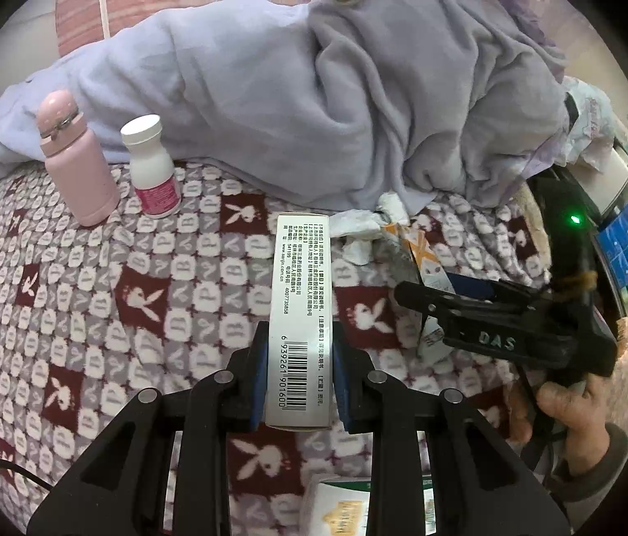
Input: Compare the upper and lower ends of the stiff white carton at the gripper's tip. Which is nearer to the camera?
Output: The lower end
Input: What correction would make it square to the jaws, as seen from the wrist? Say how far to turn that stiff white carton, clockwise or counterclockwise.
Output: Turn it 2° counterclockwise
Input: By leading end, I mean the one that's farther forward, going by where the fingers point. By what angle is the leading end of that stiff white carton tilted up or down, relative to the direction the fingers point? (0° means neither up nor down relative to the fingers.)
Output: 53° up
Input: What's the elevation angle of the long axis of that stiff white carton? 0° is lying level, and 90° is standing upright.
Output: 11°
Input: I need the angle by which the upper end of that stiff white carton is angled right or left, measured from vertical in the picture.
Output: 2° right
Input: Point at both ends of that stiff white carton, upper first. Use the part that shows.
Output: <304, 212> and <297, 431>
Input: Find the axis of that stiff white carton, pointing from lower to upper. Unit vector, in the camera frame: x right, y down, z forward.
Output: x=0.01, y=-0.92, z=0.38
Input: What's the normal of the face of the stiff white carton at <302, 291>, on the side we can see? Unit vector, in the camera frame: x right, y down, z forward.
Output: x=0.08, y=-0.41, z=-0.91
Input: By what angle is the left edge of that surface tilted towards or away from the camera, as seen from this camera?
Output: 2° towards the camera
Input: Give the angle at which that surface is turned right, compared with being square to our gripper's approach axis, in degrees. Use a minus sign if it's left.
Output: 1
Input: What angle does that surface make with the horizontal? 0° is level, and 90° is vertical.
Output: 11°
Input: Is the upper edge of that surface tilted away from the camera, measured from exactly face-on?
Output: Yep
